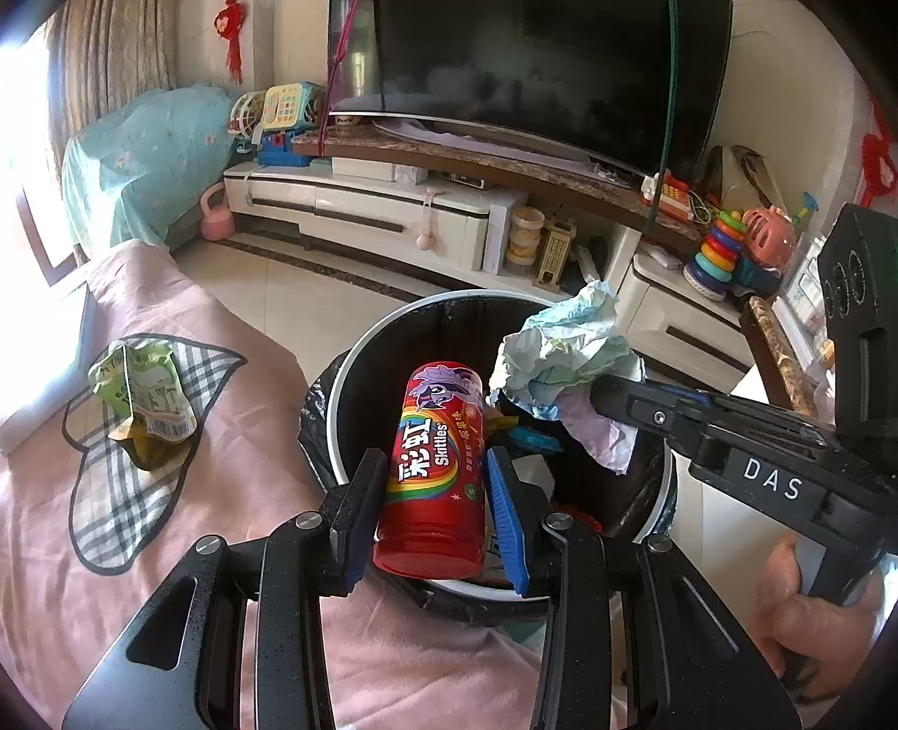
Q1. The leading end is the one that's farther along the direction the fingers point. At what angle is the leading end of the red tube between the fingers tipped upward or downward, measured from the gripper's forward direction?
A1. upward by 27°

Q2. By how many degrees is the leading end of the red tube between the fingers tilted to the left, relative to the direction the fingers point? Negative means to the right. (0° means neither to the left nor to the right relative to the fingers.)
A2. -3

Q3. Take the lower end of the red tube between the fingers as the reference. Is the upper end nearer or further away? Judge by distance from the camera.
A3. further away

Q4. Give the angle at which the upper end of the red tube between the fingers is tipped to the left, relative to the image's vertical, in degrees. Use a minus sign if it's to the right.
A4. -3

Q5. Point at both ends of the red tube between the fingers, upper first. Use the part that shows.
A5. <441, 361> and <430, 578>

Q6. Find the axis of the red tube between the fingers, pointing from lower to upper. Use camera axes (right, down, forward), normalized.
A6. [0.01, -0.66, 0.75]

